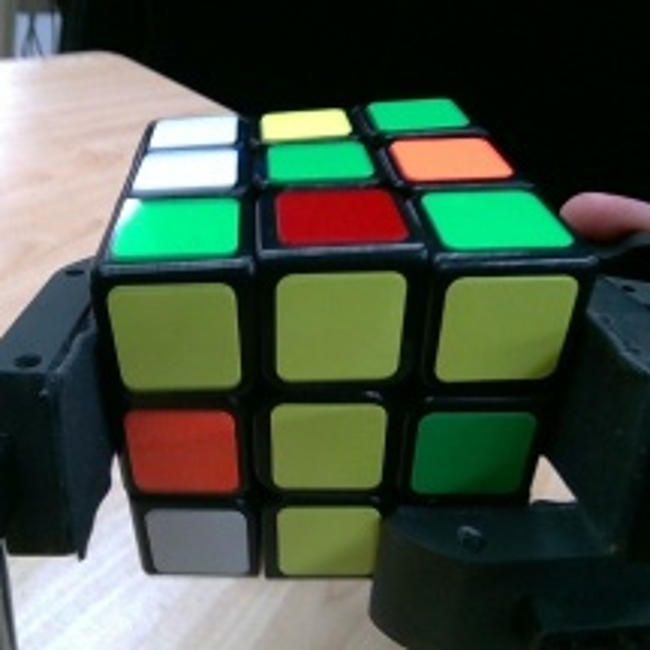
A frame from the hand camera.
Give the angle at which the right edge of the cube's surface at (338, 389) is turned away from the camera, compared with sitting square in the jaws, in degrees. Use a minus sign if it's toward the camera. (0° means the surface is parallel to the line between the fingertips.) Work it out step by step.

Normal (right, down, forward): x=0.06, y=0.49, z=-0.87
Line between the fingertips: x=0.99, y=0.00, z=0.11
Result: -2

